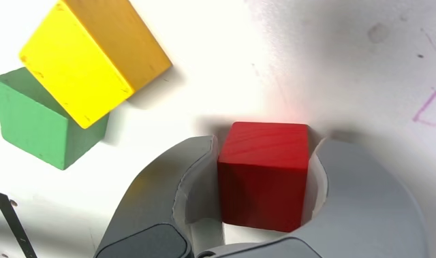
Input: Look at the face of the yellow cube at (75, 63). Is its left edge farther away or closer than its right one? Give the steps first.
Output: Normal (right, down, forward): x=-0.25, y=0.44, z=-0.86
Result: Farther away
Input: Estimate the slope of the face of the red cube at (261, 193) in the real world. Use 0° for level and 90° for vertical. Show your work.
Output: Normal (right, down, forward): x=-0.25, y=0.37, z=-0.90
Up: x=-0.25, y=0.47, z=-0.85
Result: 7 degrees
